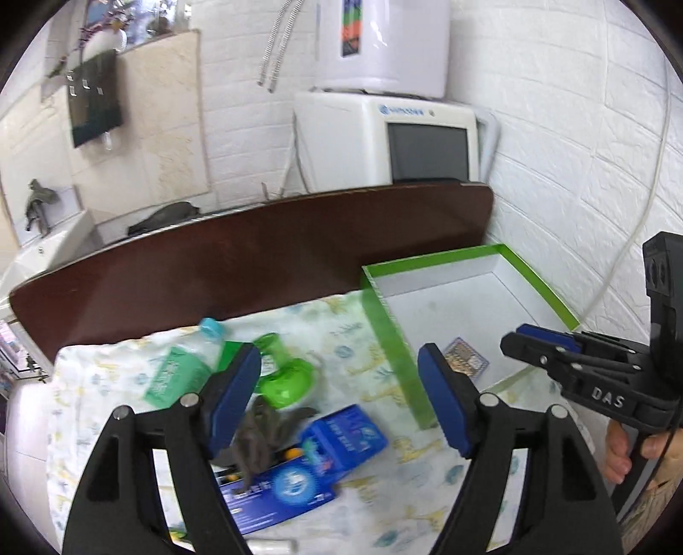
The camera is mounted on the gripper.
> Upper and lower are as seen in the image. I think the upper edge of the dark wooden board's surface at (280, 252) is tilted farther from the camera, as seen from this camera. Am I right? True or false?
False
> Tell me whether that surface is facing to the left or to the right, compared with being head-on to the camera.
Right
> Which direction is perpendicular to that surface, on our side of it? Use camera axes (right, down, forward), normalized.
x=0.35, y=0.58, z=-0.74
